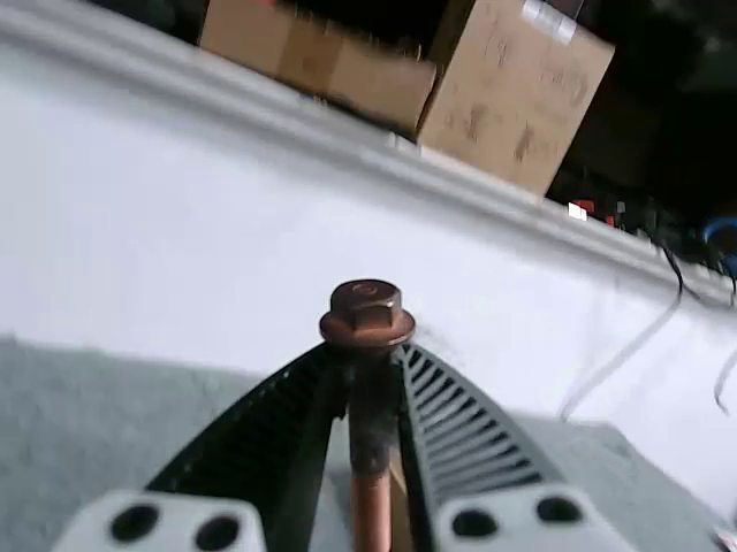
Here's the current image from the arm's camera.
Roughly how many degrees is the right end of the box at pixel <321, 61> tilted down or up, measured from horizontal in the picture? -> 20 deg down
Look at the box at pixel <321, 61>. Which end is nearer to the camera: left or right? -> left
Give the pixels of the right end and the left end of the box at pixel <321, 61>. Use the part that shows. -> <427, 99> and <204, 19>
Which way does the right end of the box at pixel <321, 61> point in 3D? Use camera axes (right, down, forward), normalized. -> (0.91, 0.18, 0.37)
